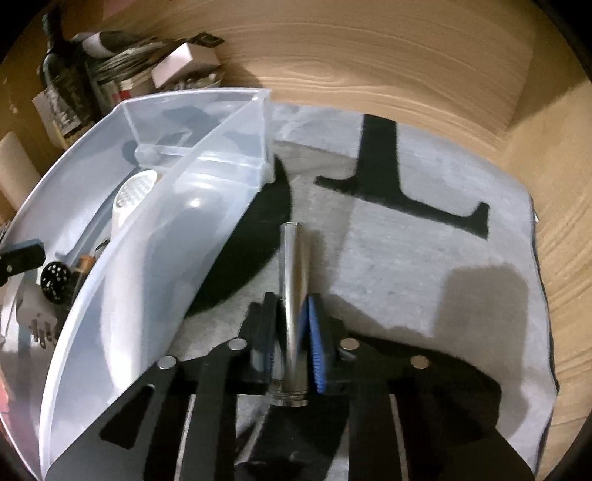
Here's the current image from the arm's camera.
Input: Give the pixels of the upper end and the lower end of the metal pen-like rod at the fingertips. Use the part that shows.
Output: 293,222 and 294,406
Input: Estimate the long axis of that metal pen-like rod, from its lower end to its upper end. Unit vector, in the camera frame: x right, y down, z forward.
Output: [-0.01, -0.85, 0.53]
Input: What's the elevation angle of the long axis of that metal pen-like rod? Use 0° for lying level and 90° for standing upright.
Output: 1°
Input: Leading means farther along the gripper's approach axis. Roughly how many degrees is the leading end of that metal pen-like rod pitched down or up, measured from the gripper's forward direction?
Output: 45° up
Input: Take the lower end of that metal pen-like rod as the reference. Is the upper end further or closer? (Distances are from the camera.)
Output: Further
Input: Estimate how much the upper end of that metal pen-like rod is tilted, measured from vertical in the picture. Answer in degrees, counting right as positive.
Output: 0
